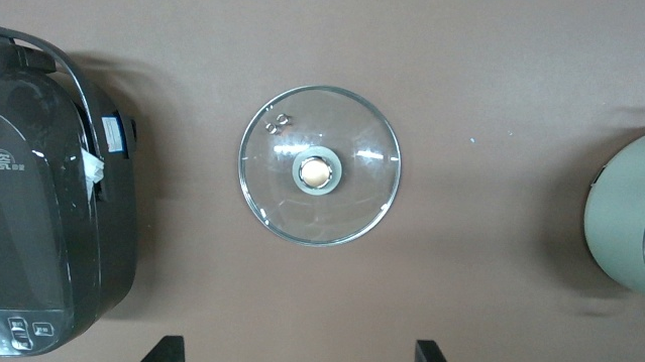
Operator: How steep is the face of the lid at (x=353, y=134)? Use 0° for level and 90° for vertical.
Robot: 0°
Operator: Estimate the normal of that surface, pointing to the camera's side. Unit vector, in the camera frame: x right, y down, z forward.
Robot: x=-0.04, y=0.13, z=-0.99
